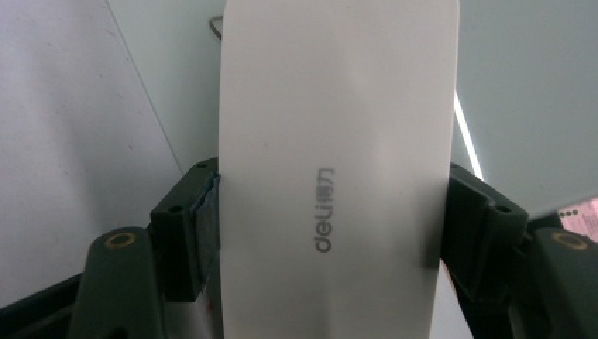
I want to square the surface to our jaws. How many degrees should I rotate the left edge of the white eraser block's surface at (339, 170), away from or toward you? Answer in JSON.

{"turn": "toward", "degrees": 4}

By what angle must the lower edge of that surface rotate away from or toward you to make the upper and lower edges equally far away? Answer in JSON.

{"turn": "toward", "degrees": 4}

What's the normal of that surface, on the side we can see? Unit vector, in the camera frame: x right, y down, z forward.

[-0.07, 0.07, -1.00]

